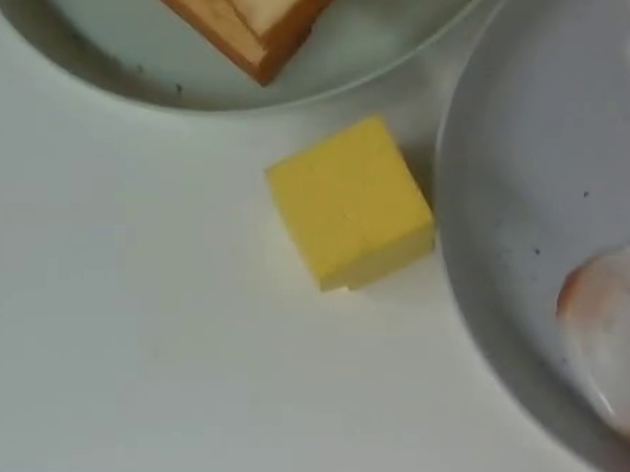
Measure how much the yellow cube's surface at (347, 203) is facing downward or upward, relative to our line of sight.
16° up.
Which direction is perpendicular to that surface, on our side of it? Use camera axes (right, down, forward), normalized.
x=-0.09, y=-0.25, z=-0.96
